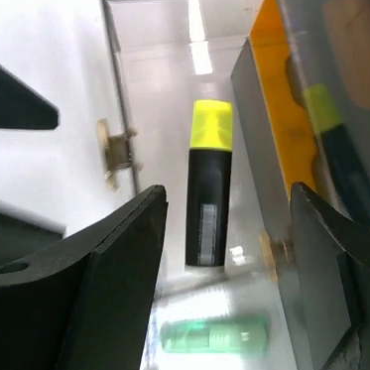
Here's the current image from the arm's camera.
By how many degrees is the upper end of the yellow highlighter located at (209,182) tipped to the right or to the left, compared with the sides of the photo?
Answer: right by 3°
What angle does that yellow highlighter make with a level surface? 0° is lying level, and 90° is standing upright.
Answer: 3°
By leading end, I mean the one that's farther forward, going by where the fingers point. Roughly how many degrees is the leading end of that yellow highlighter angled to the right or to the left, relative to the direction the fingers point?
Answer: right by 3°
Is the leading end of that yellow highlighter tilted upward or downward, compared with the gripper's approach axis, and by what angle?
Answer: up by 28°
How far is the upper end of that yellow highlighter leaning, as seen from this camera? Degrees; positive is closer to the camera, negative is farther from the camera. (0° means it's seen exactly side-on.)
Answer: -6
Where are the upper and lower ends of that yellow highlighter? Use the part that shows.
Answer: (213,101) and (205,266)
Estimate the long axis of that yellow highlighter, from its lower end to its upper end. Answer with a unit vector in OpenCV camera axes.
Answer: [0.05, -0.99, 0.09]
